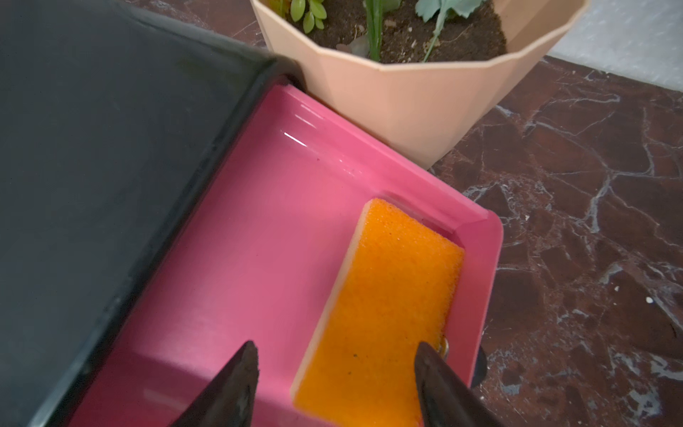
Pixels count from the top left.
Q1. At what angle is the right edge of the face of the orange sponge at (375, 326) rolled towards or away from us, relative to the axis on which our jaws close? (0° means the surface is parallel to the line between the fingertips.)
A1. 12° away.

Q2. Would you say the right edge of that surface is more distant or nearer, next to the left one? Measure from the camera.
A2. More distant.

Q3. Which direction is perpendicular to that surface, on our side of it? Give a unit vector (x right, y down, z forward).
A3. x=0.23, y=-0.21, z=-0.95

